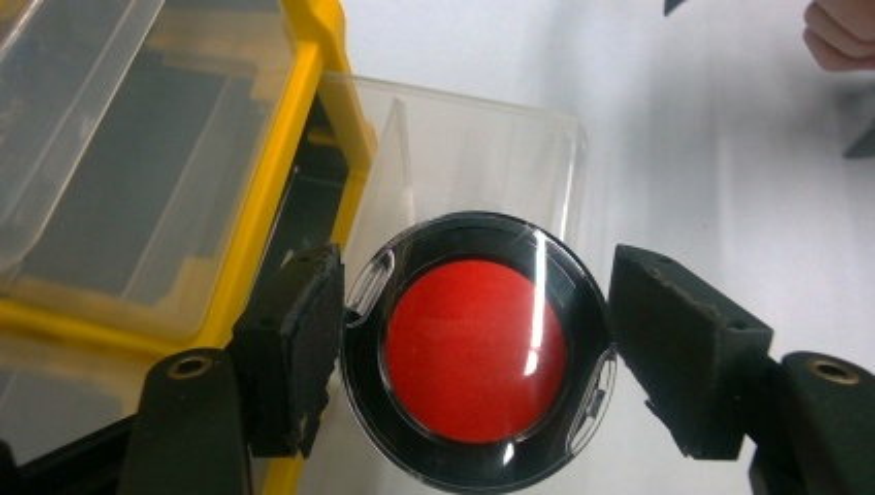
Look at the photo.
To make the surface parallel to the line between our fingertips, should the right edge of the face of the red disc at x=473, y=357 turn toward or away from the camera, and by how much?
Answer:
0 deg
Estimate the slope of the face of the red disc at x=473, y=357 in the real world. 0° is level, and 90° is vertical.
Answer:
3 deg
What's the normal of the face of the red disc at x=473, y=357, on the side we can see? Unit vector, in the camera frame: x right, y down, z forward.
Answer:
[-0.01, -0.30, -0.95]
